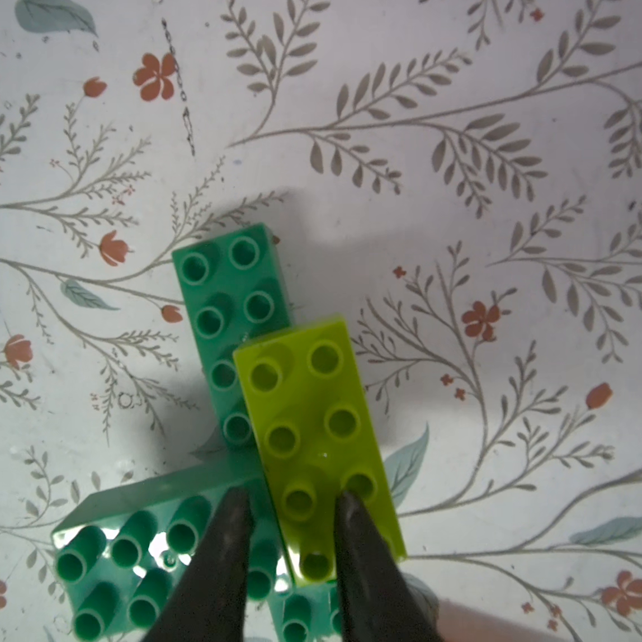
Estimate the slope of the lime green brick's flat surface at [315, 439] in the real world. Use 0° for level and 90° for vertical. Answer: 5 deg
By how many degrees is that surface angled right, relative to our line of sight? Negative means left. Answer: 3
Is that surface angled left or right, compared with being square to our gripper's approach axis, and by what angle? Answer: 0 deg
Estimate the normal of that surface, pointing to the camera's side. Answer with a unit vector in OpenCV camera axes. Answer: x=0.07, y=0.05, z=-1.00
